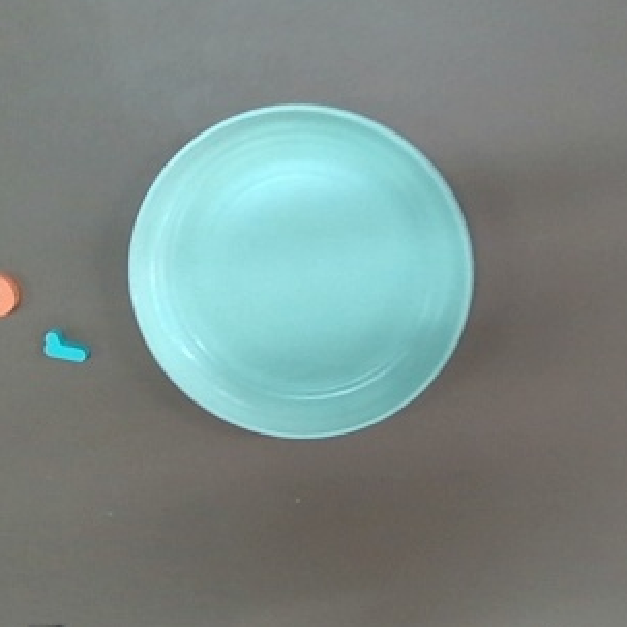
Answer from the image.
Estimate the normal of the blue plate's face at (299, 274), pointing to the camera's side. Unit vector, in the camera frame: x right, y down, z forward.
(-0.04, 0.29, -0.96)
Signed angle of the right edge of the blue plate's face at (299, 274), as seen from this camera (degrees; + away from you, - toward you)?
-3
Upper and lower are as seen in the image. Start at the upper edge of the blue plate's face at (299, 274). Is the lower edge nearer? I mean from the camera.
no
